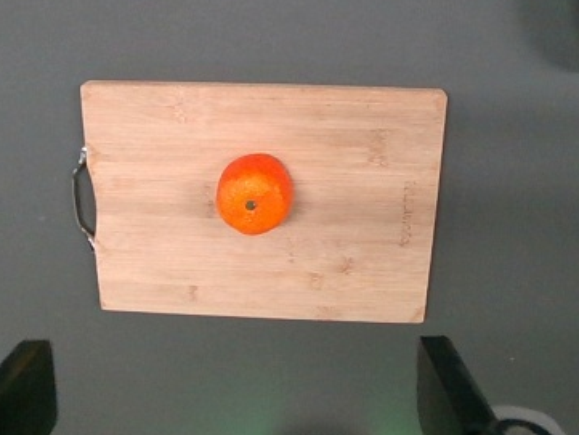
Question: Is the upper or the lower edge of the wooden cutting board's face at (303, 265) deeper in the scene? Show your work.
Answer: Normal (right, down, forward): [-0.05, 0.41, -0.91]
Result: lower

